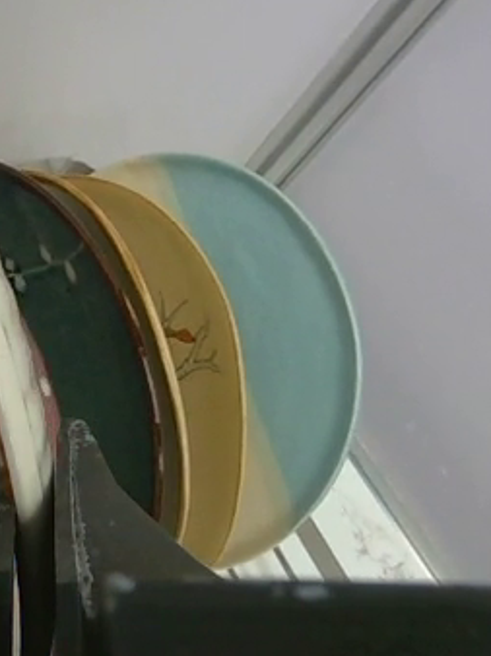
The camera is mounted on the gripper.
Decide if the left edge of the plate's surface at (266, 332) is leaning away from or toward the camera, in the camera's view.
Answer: Away
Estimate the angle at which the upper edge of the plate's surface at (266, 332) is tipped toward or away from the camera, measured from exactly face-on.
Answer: 0 deg
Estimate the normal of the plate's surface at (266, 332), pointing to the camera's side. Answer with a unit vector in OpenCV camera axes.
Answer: x=-0.36, y=0.00, z=-0.93
